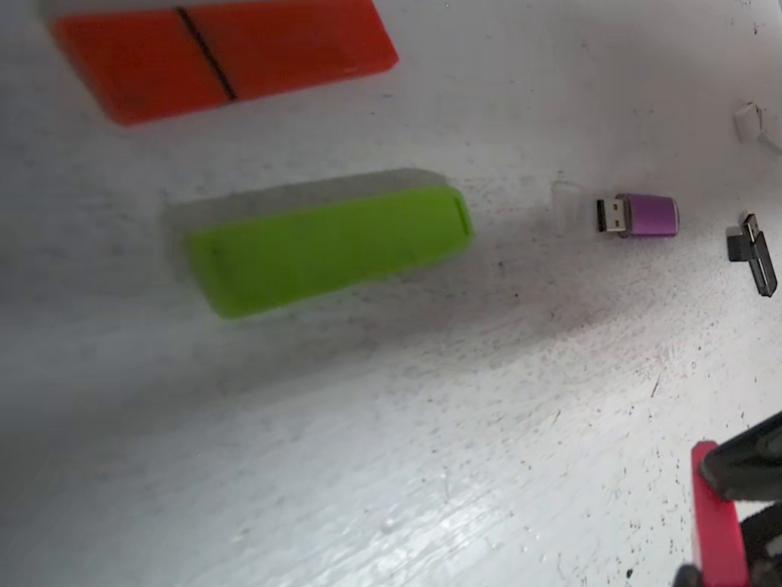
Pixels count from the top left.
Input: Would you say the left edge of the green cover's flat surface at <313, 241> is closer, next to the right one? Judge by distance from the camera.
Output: yes
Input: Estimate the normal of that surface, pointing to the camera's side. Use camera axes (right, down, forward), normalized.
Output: (0.42, -0.01, -0.91)
